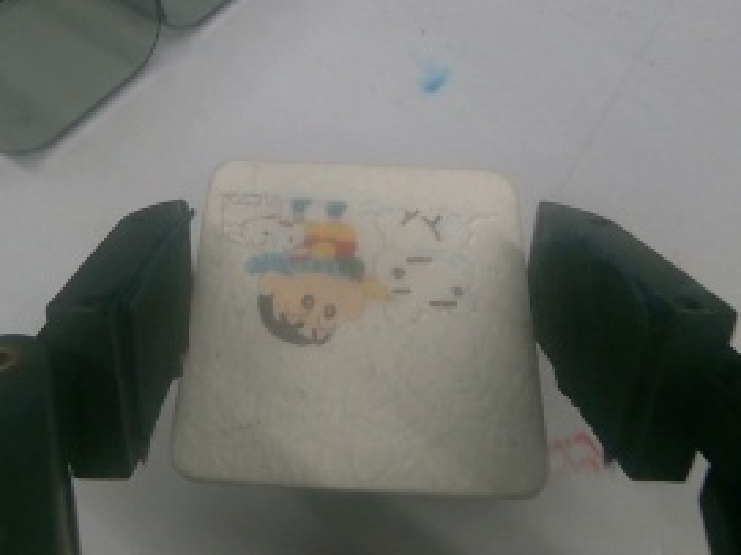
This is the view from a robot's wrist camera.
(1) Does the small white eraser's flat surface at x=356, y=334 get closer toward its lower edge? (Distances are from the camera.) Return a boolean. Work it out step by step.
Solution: Normal (right, down, forward): x=0.08, y=-0.28, z=-0.96
Result: true
